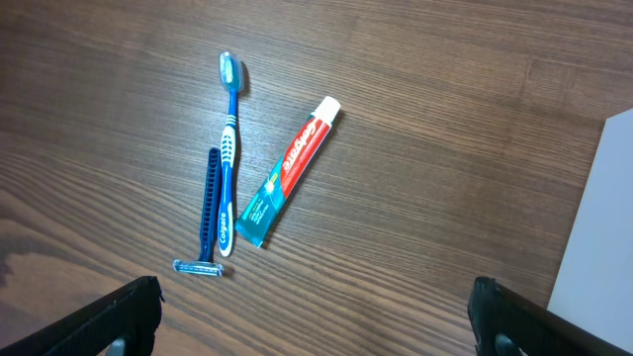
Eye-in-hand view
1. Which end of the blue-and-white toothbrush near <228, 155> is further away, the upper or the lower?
the upper end
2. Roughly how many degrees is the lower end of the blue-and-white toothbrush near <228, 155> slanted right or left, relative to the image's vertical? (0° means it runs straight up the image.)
left by 3°
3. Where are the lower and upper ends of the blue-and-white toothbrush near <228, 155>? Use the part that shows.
<223, 255> and <235, 52>
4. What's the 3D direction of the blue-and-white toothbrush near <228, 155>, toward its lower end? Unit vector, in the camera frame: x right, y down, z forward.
x=-0.02, y=0.99, z=-0.15
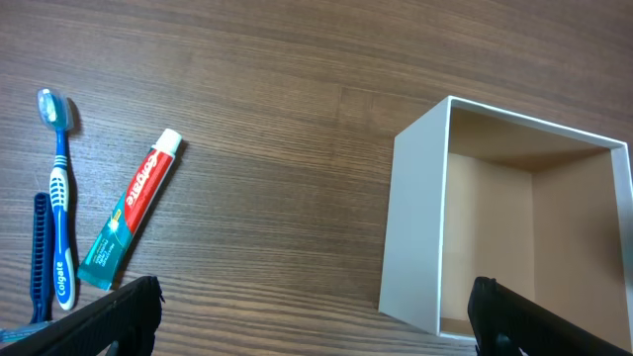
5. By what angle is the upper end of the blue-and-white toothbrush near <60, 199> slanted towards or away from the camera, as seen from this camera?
away from the camera by 13°
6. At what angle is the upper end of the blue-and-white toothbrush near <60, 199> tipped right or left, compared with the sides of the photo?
left by 1°
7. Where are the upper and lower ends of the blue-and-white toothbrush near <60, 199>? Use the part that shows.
<58, 89> and <63, 311>
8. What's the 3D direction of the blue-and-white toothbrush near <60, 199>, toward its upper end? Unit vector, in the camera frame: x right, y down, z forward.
x=-0.18, y=-0.96, z=0.19
